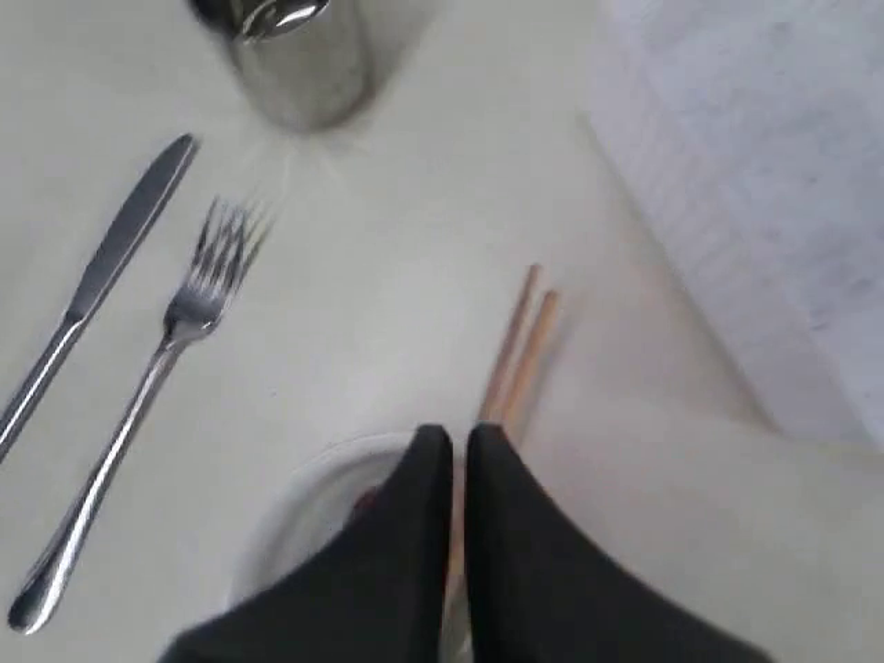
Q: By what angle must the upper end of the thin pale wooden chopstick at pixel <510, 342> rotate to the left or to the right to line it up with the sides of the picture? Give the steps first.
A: Ends: upper <536, 264>; lower <483, 421>
Result: Turn it to the left by 18°.
